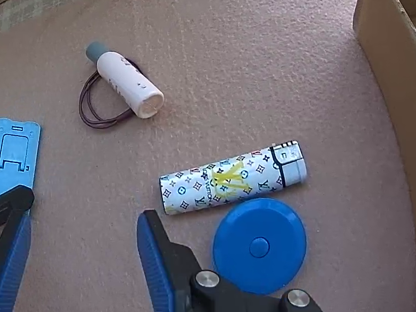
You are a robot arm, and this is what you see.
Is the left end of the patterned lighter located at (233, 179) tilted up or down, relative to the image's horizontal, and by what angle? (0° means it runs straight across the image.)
16 degrees down.
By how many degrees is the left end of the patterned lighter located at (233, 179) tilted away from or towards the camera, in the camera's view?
4 degrees away from the camera.
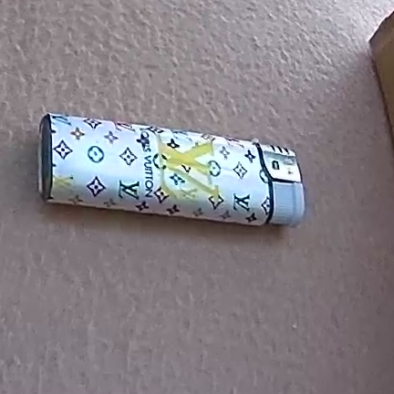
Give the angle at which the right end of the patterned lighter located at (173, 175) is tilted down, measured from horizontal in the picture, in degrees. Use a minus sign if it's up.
8
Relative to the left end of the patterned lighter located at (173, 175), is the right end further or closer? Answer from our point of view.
Further.
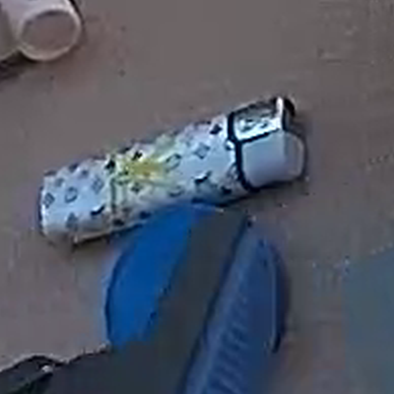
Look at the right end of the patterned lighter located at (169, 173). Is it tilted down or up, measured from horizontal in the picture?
Up.
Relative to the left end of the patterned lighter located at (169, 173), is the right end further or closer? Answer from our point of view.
Closer.
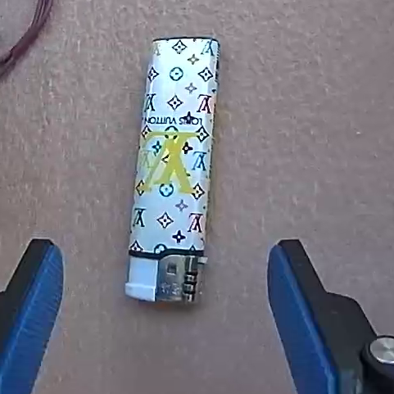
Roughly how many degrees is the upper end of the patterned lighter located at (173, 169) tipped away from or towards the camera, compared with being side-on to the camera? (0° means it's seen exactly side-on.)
4 degrees away from the camera.
